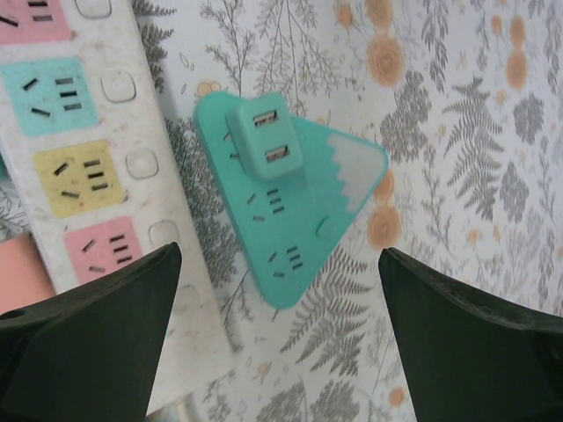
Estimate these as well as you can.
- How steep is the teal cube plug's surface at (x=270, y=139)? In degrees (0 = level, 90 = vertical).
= 10 degrees.
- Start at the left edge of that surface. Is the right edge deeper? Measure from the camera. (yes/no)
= Yes.
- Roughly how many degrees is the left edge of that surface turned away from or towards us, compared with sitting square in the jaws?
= Towards by 19 degrees.
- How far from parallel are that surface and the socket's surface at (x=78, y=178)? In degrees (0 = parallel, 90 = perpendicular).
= 10 degrees.
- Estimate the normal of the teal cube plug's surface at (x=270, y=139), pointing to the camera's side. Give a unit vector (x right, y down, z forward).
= (0.31, 0.17, -0.93)
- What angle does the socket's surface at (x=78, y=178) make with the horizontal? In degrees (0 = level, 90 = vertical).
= 0 degrees.
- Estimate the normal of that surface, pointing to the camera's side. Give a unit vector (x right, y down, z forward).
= (0.45, 0.10, -0.89)
